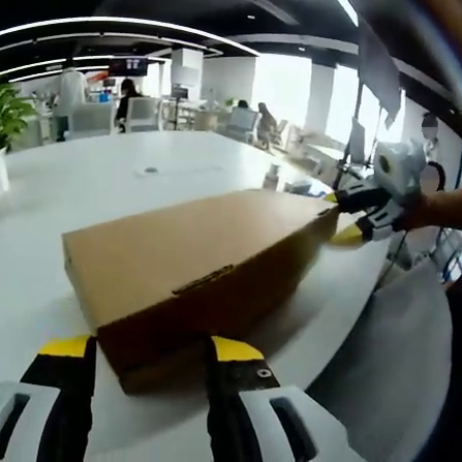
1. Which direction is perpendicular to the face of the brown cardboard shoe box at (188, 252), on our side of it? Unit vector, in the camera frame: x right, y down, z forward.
[0.07, -0.91, -0.41]
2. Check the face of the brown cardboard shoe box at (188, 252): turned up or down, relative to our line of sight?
up
